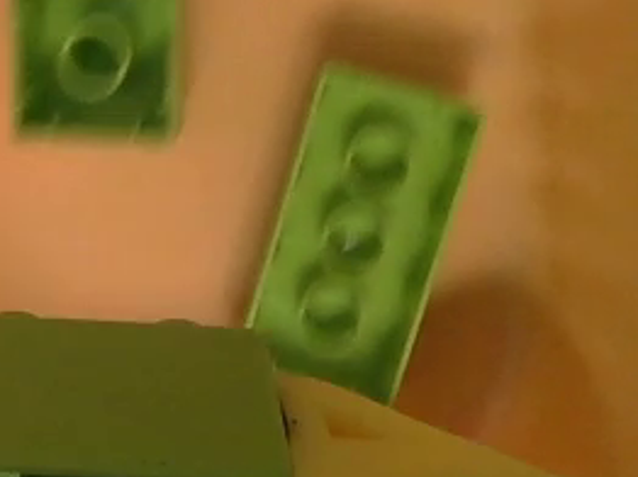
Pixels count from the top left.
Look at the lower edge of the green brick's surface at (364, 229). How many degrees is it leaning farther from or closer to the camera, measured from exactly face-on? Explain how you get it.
Normal (right, down, forward): (0.02, 0.26, -0.97)
Result: 14° farther
